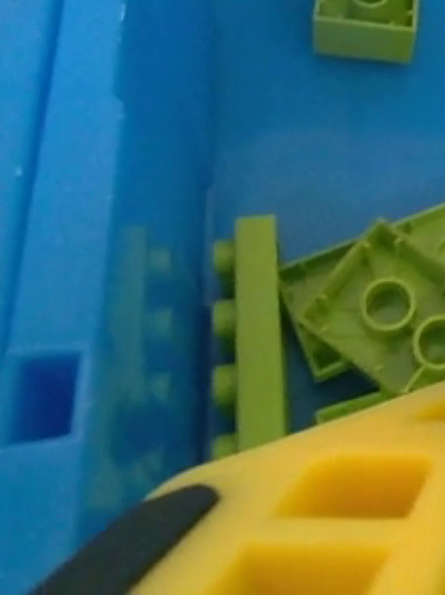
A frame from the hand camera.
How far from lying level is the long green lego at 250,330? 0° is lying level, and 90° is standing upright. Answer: 2 degrees
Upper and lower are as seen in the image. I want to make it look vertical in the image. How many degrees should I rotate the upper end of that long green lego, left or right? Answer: turn it right by 3 degrees
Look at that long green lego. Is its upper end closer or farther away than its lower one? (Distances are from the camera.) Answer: farther away
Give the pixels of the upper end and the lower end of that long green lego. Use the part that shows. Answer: 244,216 and 257,450
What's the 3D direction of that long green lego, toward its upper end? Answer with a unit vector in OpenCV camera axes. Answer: x=-0.07, y=-0.93, z=0.37
